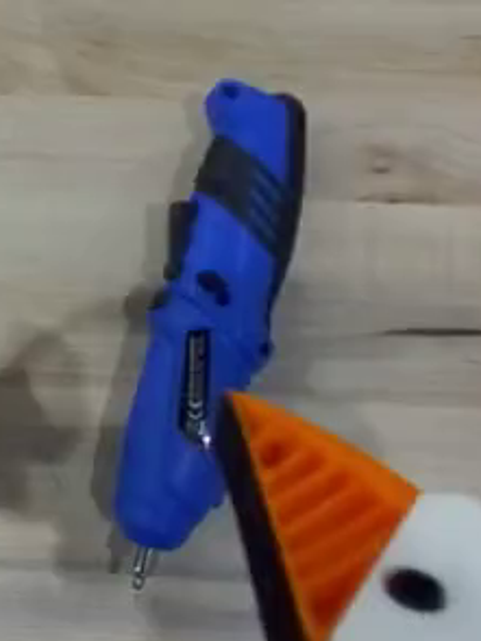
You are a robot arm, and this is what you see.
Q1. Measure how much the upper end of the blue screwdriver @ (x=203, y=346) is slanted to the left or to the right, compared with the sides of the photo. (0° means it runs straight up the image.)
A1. 16° right

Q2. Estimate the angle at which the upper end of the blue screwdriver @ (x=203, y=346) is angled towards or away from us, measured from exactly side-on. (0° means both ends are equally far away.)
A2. 7° away

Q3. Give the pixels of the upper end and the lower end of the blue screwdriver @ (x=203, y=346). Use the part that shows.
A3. (x=278, y=88) and (x=132, y=587)

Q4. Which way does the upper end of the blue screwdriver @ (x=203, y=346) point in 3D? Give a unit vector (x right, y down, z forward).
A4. (0.26, -0.95, 0.16)

